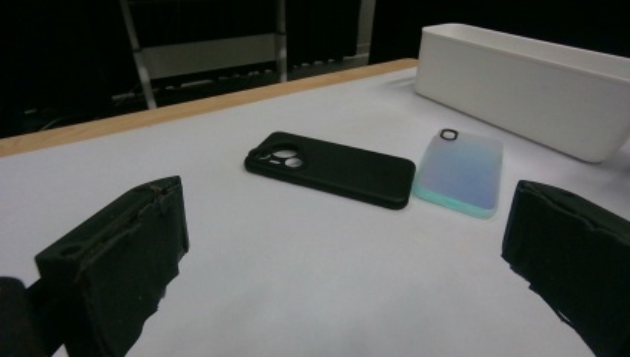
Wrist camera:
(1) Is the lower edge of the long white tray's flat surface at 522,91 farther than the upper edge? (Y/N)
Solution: Y
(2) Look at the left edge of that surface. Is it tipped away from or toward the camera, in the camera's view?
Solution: Away
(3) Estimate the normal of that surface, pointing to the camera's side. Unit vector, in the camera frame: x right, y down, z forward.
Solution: [-0.79, 0.39, -0.47]
